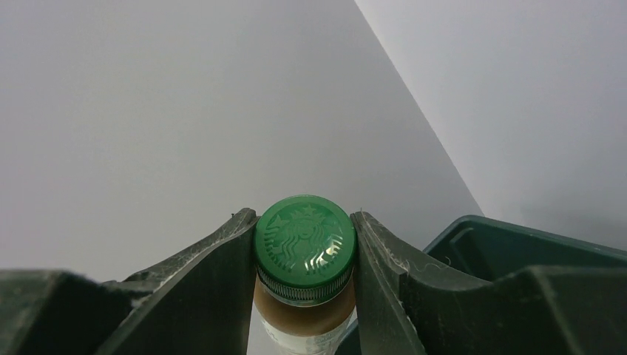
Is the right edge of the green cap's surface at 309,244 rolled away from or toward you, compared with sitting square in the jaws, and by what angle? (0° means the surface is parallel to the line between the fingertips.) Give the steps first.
Normal (right, down, forward): [-0.02, -0.59, -0.81]
Line between the fingertips: [1.00, 0.00, 0.01]
Result: toward by 2°
